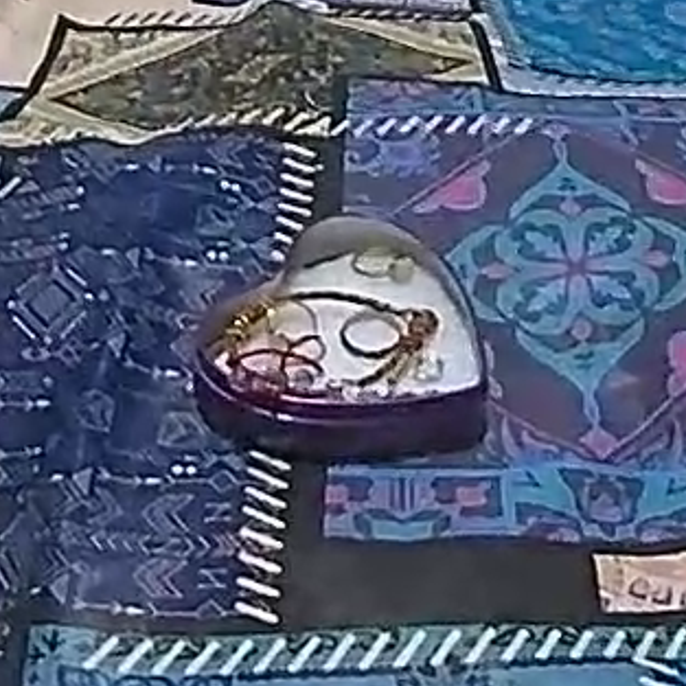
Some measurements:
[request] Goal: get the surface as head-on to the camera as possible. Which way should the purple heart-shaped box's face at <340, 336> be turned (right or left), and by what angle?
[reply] Turn it 5 degrees left
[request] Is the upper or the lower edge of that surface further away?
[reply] The upper edge
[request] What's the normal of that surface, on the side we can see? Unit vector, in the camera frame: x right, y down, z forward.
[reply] x=0.08, y=-0.54, z=-0.84
